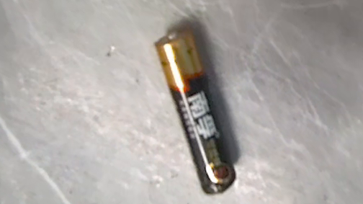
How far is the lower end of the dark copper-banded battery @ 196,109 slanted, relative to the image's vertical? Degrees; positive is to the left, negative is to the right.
-15
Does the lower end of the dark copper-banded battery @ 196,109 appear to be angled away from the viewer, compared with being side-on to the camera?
Yes.
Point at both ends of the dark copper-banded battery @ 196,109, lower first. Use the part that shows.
218,192 and 174,30
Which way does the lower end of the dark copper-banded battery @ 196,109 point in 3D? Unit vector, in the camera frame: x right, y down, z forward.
[0.29, 0.91, 0.31]
